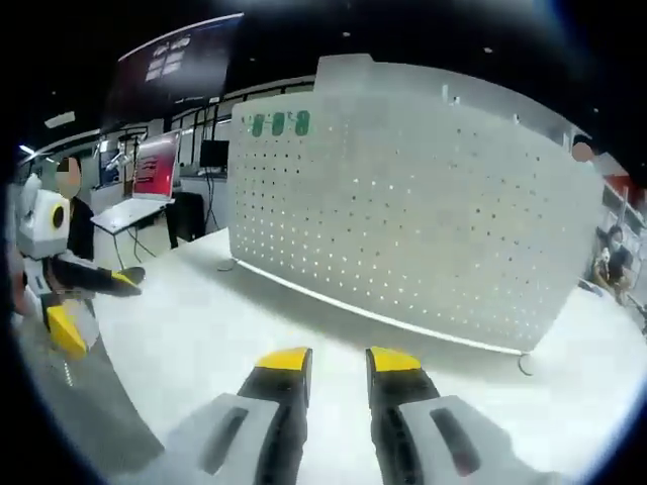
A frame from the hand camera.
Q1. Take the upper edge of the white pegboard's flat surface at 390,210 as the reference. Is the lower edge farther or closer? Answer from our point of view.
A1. Farther

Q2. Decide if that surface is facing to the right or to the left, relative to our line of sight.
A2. Left

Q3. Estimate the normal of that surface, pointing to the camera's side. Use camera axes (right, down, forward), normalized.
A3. (-0.46, 0.31, -0.83)

